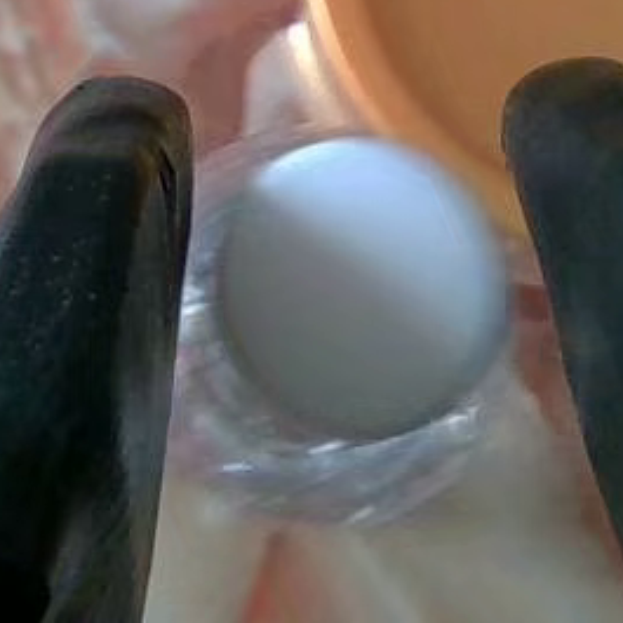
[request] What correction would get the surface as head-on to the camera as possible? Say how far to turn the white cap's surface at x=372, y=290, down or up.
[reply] Turn it down by 19°
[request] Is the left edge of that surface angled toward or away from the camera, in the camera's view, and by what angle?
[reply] Away by 1°
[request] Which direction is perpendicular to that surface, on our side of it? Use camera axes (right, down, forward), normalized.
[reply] x=-0.07, y=-0.31, z=-0.95
